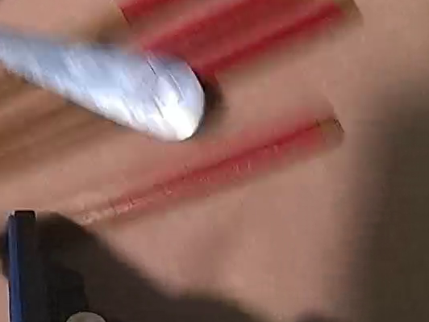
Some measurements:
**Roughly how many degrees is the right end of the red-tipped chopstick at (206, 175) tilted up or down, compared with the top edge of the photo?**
21° up

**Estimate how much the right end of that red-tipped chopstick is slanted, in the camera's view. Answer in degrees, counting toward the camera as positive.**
5

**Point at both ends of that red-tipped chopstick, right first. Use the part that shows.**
(338, 120) and (70, 222)

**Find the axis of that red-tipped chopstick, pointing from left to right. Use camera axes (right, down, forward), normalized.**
x=0.94, y=-0.34, z=-0.05

